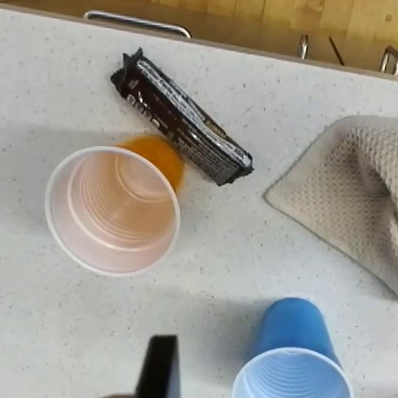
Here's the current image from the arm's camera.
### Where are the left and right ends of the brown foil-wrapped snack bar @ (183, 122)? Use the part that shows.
(120, 60) and (242, 181)

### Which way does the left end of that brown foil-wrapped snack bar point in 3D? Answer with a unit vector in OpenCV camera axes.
(-0.72, -0.68, -0.12)

